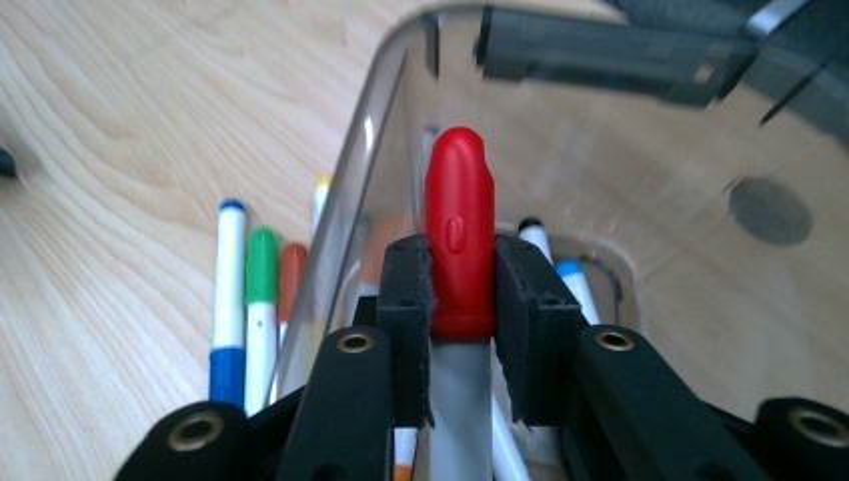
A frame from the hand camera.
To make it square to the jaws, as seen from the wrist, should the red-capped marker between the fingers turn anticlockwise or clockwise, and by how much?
Turn it 3 degrees clockwise.

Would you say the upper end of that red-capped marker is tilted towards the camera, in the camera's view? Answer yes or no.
No.

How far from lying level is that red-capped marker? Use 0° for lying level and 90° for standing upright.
8 degrees.

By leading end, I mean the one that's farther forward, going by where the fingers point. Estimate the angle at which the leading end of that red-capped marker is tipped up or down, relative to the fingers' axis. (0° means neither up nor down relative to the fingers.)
54 degrees up.

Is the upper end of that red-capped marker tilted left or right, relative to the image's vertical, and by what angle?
4 degrees left.

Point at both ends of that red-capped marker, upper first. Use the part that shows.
(455,127) and (468,340)

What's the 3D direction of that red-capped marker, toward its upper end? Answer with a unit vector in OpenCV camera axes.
x=-0.03, y=-0.95, z=0.30

